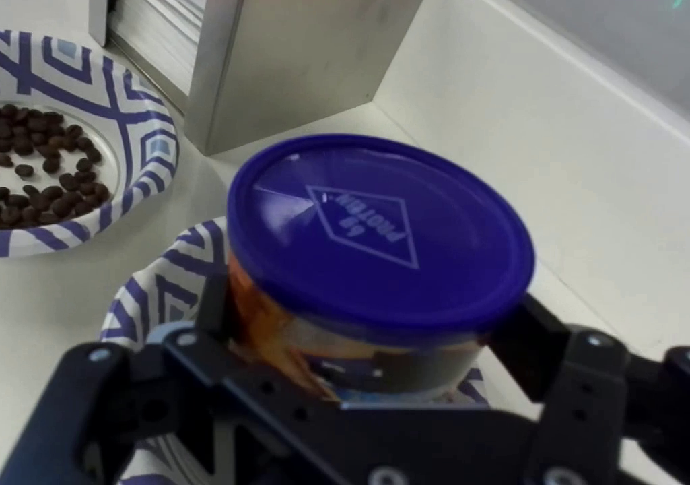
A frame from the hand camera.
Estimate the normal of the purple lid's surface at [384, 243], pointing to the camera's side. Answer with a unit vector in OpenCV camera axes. x=0.19, y=-0.73, z=-0.66
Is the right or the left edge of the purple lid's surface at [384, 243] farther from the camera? Right.
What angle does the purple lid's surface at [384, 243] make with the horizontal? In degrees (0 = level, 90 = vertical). 13°.
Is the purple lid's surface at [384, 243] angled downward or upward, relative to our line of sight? Up.
